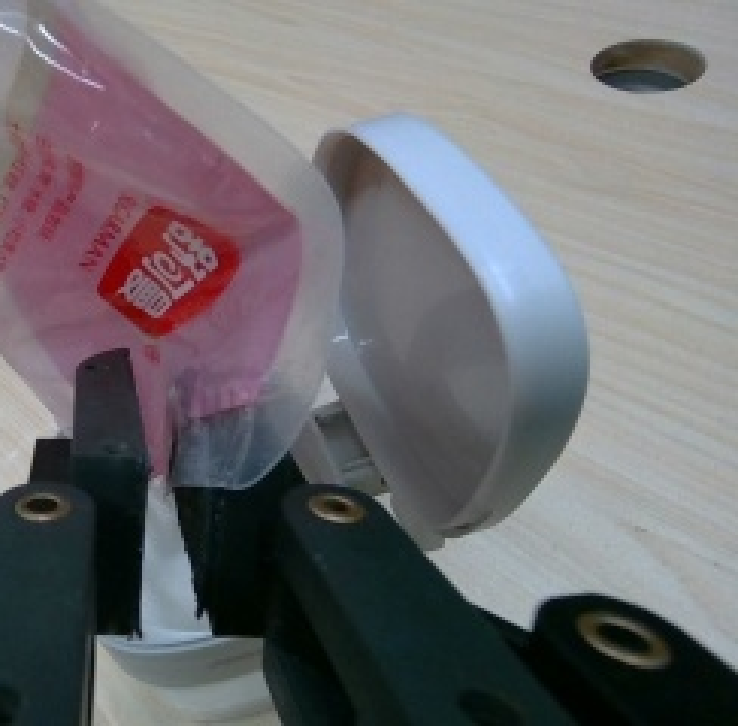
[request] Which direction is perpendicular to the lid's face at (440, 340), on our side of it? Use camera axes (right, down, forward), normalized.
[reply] [-0.93, 0.26, -0.26]
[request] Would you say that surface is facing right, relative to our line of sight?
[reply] no
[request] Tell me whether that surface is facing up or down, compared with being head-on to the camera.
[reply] down
